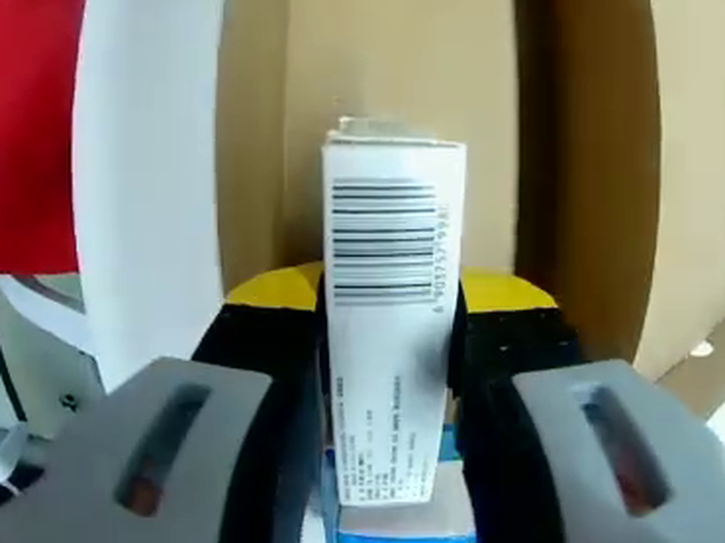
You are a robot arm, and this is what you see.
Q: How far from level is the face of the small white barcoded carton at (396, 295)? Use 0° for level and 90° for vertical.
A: 5 deg
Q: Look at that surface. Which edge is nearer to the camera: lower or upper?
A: upper
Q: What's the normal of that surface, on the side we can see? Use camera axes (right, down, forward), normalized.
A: [0.04, 0.38, -0.93]
